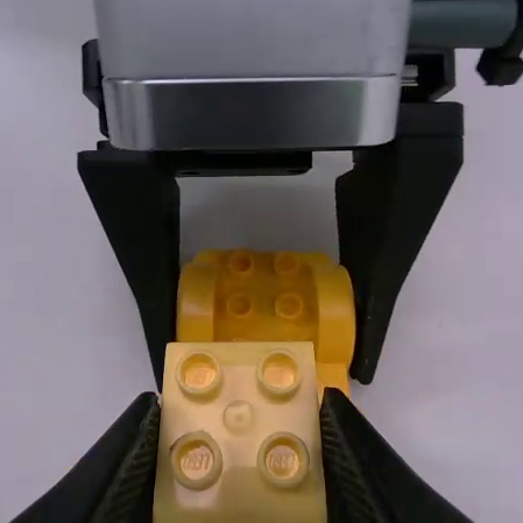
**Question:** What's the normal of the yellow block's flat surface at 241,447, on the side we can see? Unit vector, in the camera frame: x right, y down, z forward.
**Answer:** (0.04, -0.48, -0.88)

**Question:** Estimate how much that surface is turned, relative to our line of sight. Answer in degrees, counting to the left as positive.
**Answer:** 0

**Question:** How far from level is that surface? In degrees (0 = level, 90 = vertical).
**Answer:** 4°

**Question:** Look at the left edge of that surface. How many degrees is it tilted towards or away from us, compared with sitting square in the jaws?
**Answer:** towards by 1°

